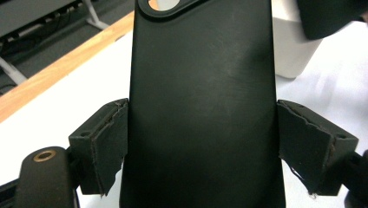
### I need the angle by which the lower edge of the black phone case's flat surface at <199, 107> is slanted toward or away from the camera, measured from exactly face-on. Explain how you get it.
Normal (right, down, forward): [-0.01, -0.14, -0.99]
Result: toward by 7°

